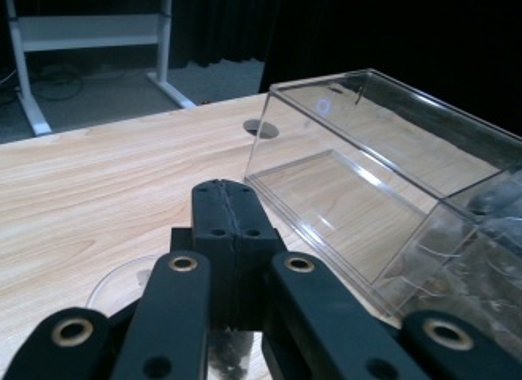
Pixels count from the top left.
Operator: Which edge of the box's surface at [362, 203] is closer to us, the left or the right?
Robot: The right edge
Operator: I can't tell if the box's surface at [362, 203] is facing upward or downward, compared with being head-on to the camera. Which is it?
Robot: Downward
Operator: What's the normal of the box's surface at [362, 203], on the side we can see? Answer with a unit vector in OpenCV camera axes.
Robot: [-0.73, 0.27, -0.63]
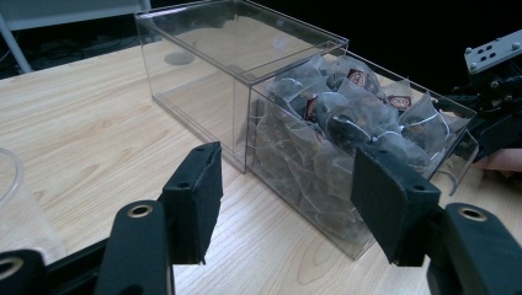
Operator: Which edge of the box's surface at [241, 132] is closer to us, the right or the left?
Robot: The right edge
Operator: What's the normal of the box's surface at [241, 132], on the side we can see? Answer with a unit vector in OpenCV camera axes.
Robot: [-0.66, 0.48, -0.57]
